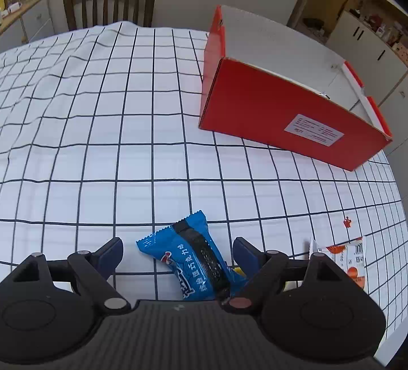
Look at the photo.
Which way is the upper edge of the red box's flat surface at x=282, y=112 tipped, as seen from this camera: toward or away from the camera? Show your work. Normal (right, down, forward): (-0.10, 0.92, -0.39)
Result: toward
